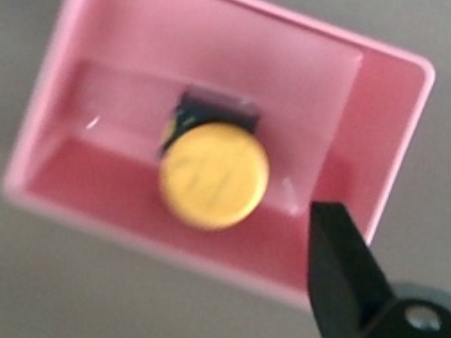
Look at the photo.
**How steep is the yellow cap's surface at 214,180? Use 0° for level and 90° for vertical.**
4 degrees

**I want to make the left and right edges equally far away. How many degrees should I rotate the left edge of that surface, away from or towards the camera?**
turn it 2 degrees away from the camera

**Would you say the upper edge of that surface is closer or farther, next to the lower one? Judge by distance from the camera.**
closer

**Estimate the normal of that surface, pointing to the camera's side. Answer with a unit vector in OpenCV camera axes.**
(0.05, 0.27, -0.96)

